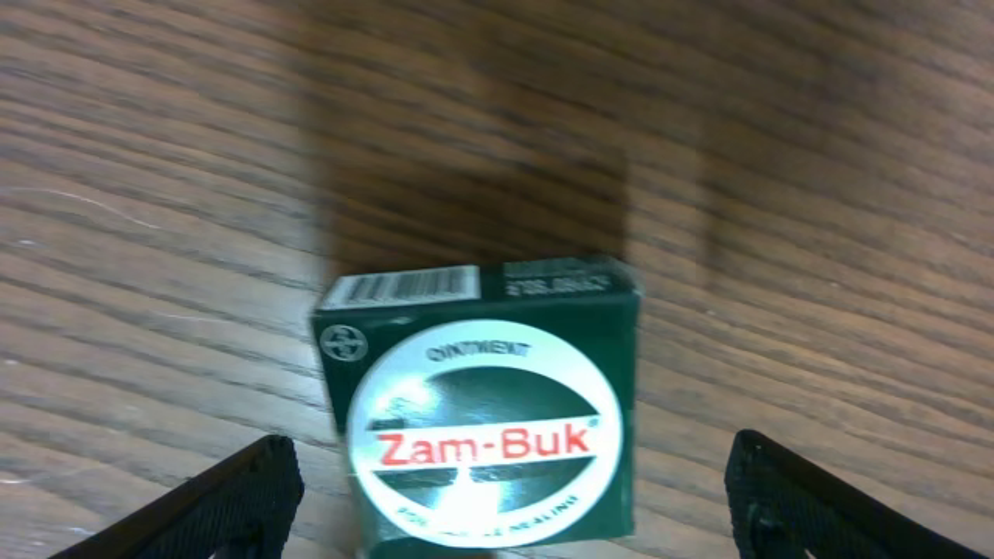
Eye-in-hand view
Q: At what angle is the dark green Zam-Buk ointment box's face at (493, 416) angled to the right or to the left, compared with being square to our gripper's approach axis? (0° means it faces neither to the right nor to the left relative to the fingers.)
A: right by 2 degrees
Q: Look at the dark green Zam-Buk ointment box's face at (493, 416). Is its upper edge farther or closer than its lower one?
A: closer
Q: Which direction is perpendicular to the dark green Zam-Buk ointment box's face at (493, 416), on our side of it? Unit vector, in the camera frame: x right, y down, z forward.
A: [0.03, 0.29, -0.96]
